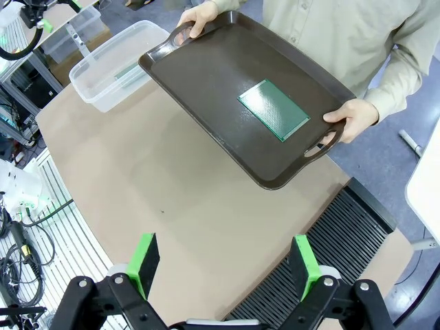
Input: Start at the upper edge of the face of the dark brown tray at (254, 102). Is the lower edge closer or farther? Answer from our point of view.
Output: closer
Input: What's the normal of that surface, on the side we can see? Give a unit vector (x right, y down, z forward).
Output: [-0.04, -0.37, -0.93]
